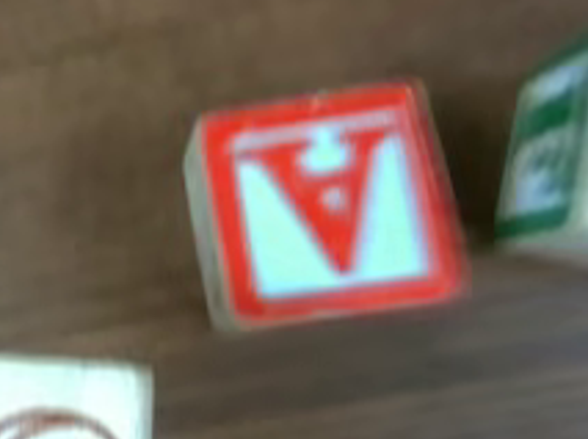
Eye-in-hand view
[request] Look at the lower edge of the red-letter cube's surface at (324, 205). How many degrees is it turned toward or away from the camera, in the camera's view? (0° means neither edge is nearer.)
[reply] Toward by 8°.
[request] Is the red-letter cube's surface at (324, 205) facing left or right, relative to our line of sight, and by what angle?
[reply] Right by 12°.
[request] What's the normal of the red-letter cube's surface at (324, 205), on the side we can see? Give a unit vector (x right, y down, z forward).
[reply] x=0.18, y=-0.12, z=-0.98
